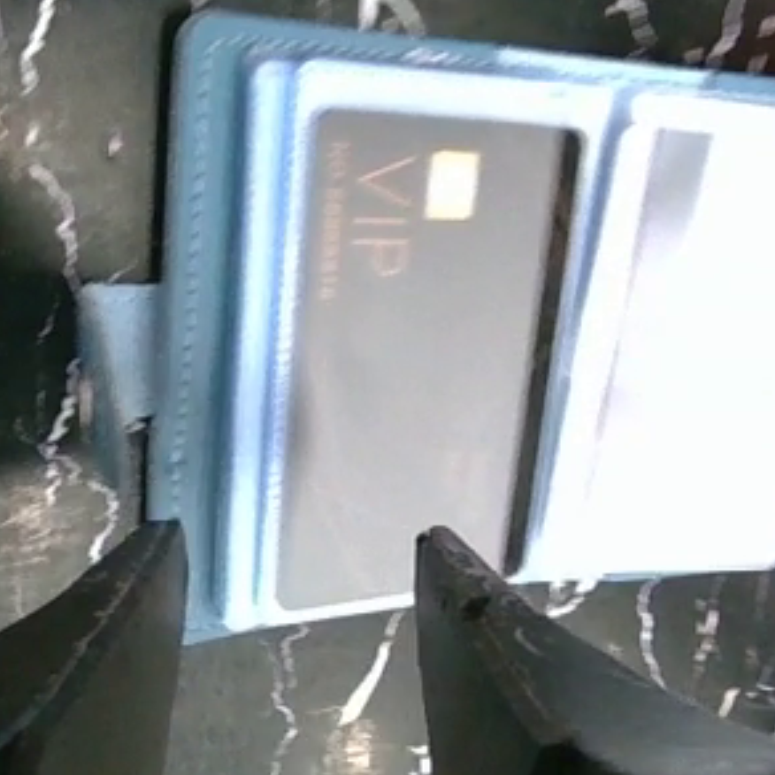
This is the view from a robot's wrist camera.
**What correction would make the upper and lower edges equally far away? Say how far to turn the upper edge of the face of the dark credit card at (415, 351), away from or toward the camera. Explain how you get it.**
Normal (right, down, forward): (0.49, 0.28, -0.82)
Result: turn it 17° away from the camera

